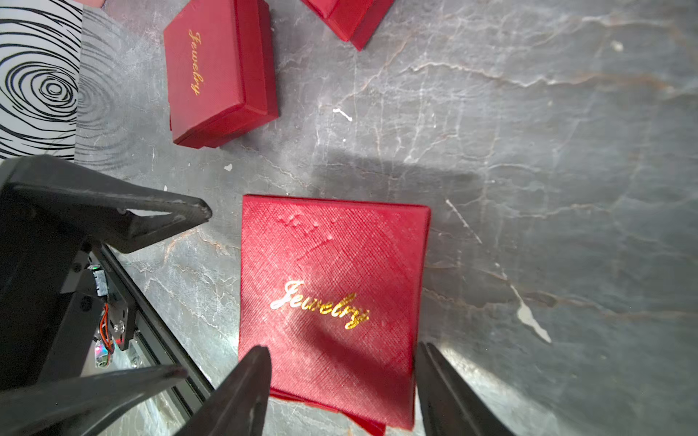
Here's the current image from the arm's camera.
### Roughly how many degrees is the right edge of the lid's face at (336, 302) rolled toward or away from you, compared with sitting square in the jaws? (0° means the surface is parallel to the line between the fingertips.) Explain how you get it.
Normal (right, down, forward): x=-0.28, y=0.03, z=-0.96
Line between the fingertips: x=1.00, y=0.01, z=0.02
Result: toward by 17°

